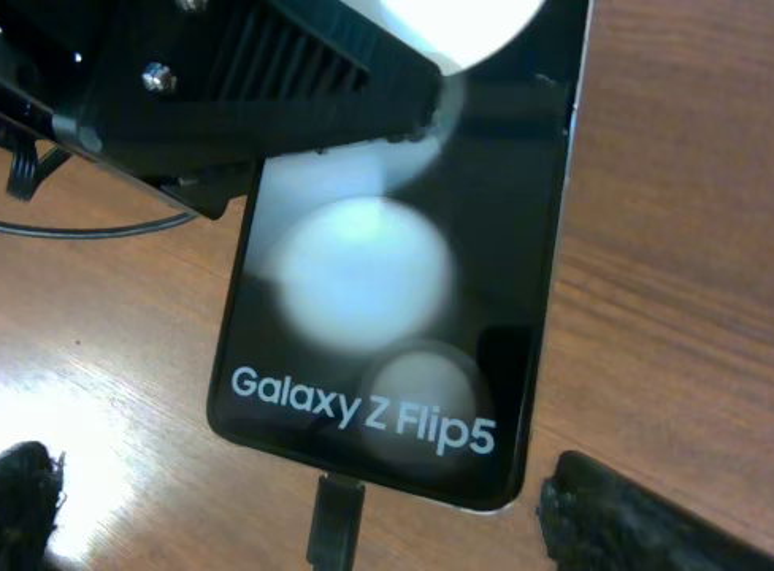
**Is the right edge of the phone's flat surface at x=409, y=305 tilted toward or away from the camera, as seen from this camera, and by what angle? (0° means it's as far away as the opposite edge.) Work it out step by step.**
Normal (right, down, forward): x=-0.18, y=-0.15, z=-0.97
Result: toward the camera by 8°

